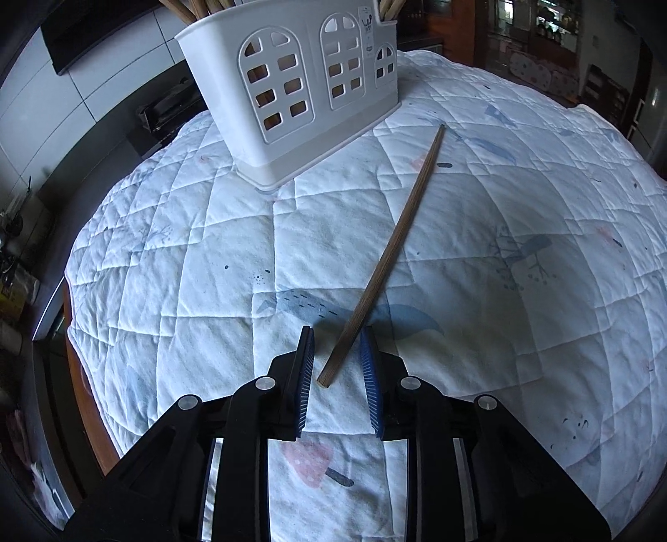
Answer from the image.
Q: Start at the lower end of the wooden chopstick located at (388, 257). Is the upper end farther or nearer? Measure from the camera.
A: Farther.
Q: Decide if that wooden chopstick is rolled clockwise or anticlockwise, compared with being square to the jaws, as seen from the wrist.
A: Clockwise.
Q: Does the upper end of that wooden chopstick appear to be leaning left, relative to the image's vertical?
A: No.
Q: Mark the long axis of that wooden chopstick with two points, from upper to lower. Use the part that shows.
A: (444, 125) and (322, 386)
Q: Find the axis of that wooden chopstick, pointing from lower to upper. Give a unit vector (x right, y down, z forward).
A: x=0.46, y=-0.80, z=0.37
